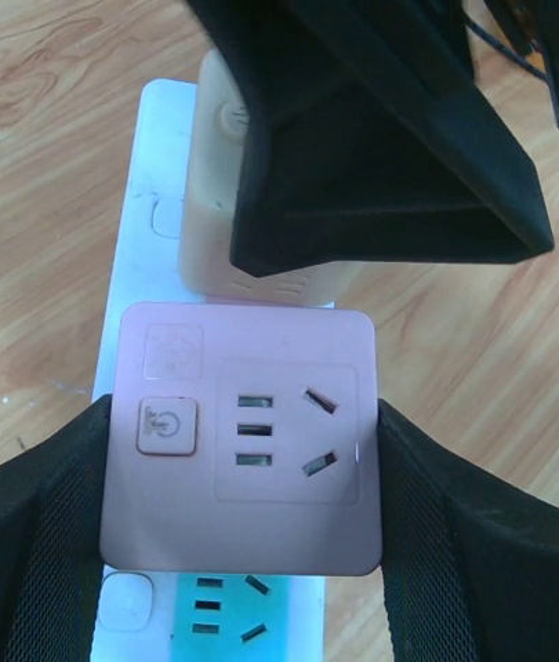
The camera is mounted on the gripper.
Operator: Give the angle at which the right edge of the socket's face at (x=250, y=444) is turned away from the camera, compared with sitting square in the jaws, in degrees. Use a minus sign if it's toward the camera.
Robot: 3
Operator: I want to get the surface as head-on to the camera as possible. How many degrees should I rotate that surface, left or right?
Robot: Turn it left by 3 degrees.
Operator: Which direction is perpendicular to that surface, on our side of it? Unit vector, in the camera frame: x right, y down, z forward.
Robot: [0.09, -0.29, -0.95]
